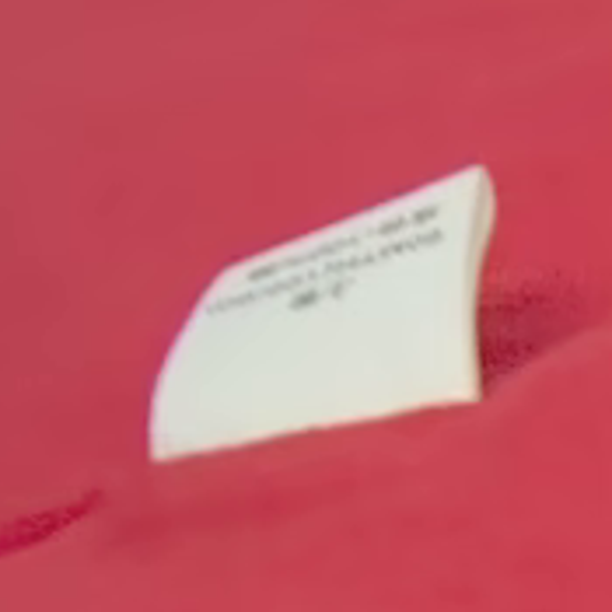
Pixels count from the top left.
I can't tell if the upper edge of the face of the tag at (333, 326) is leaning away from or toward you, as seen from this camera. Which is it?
Away from me
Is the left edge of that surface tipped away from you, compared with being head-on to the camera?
Yes
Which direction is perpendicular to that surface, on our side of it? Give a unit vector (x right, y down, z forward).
(-0.48, -0.70, -0.53)
